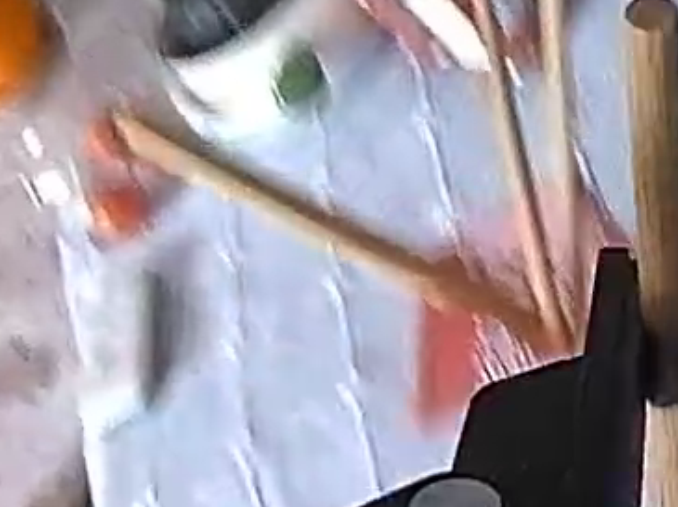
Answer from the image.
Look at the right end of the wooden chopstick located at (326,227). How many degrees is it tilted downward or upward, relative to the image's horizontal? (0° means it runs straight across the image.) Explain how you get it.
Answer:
Ends: right (546,323); left (111,121)
Result: Down by 25°.
